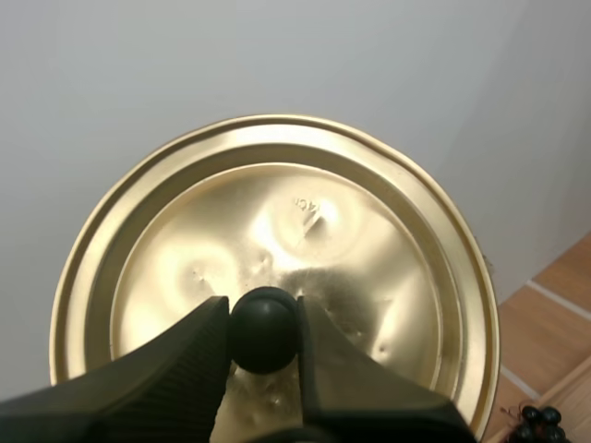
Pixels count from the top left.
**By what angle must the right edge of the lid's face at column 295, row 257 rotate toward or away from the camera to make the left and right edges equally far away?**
turn it away from the camera by 3 deg

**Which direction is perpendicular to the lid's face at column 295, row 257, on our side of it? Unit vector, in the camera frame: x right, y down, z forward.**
[-0.06, -0.10, -0.99]

